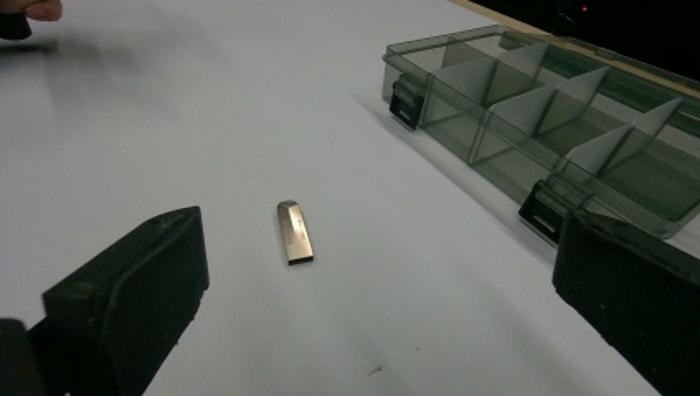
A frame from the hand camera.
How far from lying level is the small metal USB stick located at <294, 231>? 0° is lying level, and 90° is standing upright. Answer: 0 degrees
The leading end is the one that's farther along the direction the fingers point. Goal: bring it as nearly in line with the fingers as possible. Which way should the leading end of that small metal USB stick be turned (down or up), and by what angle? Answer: Turn it 28 degrees down
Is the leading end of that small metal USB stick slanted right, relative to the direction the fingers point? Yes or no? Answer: No
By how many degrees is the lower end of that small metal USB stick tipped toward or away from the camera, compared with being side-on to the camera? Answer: 40 degrees toward
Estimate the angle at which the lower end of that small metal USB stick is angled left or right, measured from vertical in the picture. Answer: 15 degrees right
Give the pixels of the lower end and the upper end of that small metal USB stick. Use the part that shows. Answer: <302, 262> and <285, 200>
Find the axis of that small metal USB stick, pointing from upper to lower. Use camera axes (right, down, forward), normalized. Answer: [0.31, 0.68, -0.66]
